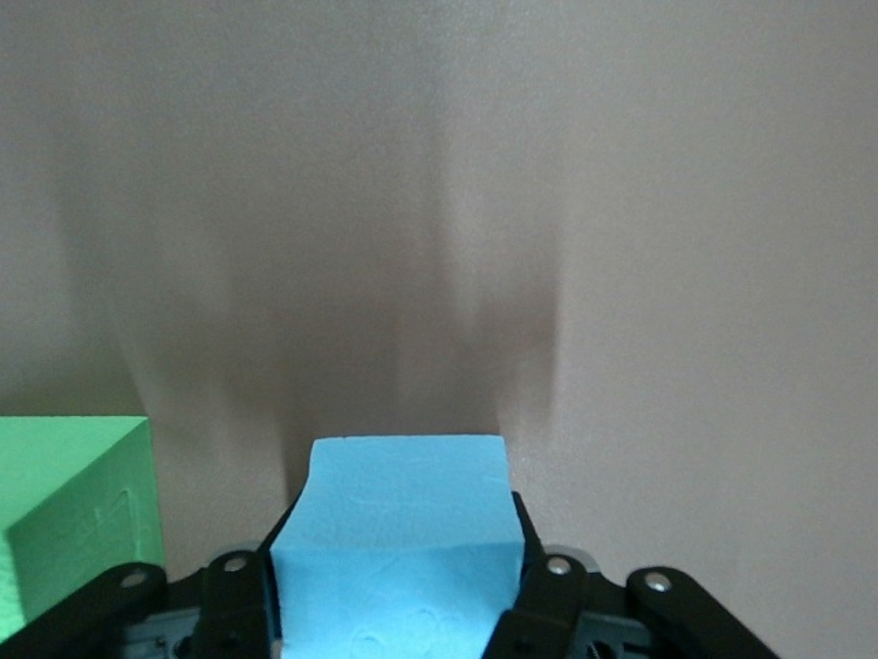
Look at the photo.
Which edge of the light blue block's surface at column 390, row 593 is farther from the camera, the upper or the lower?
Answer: the lower edge
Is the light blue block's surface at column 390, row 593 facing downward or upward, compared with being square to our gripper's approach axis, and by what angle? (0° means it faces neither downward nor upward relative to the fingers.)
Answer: 6 deg downward
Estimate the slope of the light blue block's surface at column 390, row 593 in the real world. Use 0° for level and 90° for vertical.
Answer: 2 deg
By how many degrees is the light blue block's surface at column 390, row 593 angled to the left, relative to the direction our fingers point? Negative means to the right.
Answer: -2
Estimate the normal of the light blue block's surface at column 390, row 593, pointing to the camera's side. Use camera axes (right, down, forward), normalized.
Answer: x=0.03, y=0.18, z=-0.98
